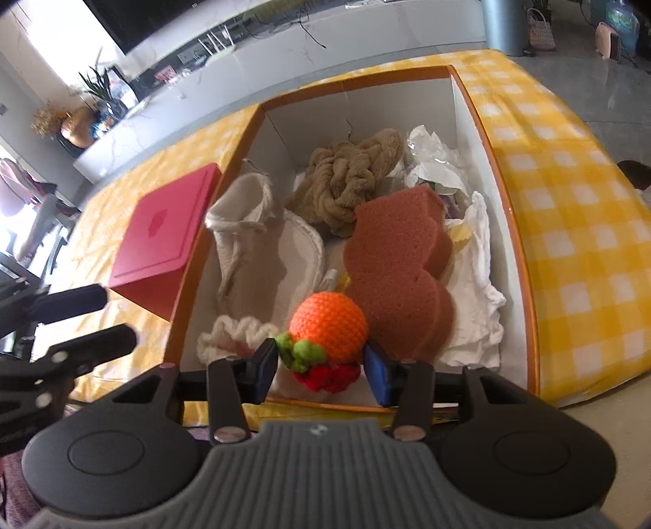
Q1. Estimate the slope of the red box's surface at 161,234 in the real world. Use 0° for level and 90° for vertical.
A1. 0 degrees

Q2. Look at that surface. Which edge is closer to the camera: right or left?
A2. Right

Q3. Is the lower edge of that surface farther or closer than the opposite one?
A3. Closer

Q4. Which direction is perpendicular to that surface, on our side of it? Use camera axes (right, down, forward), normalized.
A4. x=-0.33, y=-0.47, z=-0.81

